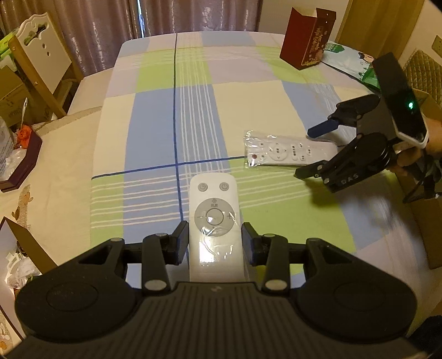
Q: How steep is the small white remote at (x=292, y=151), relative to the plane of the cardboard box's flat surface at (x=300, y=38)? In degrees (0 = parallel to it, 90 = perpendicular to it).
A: 50°
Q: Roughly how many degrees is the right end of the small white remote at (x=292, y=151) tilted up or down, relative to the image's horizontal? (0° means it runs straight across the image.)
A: 0°
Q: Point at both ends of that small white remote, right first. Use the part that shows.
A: (x=337, y=152) and (x=246, y=152)
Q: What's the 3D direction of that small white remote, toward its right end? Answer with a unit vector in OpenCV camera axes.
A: (1.00, -0.03, -0.03)
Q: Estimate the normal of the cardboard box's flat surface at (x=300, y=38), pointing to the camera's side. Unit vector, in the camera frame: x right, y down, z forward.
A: (-0.76, 0.55, -0.35)
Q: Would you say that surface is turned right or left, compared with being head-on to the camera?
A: left
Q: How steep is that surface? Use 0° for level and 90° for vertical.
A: 90°
